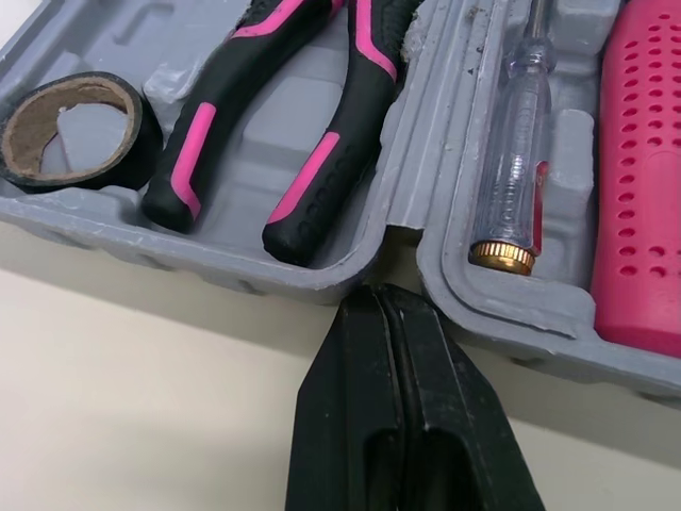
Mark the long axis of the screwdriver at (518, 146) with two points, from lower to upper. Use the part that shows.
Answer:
(498, 271) and (541, 0)
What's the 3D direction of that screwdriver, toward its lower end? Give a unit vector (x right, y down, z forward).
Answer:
x=-0.29, y=0.87, z=-0.39
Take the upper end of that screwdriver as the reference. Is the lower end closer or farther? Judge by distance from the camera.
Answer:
closer
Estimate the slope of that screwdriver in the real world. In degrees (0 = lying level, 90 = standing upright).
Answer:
4°
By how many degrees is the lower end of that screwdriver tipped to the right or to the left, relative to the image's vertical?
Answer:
to the left by 9°
